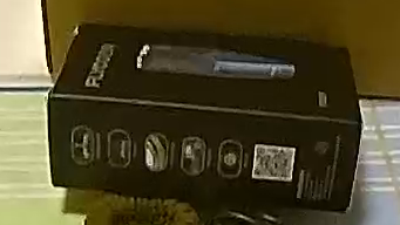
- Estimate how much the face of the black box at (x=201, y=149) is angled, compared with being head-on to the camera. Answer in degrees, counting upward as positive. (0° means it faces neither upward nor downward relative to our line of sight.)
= -26
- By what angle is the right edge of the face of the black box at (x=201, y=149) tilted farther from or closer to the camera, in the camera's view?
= 4 degrees closer to the camera
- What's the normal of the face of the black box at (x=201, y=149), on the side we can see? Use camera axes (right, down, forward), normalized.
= [-0.07, 0.40, -0.91]
